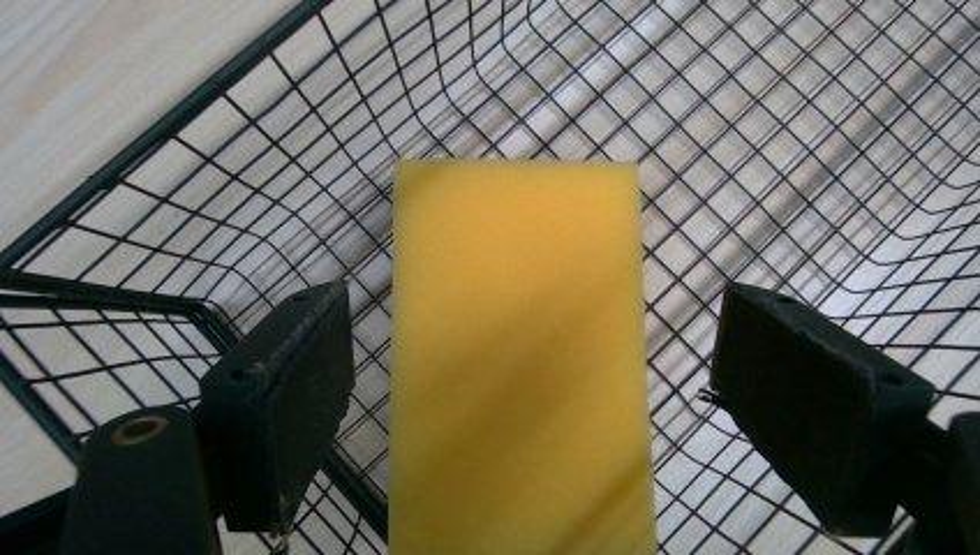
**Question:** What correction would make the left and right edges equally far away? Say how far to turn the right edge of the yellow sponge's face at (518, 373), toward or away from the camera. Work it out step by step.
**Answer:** Normal (right, down, forward): x=0.04, y=-0.14, z=-0.99
Result: turn it 5° toward the camera

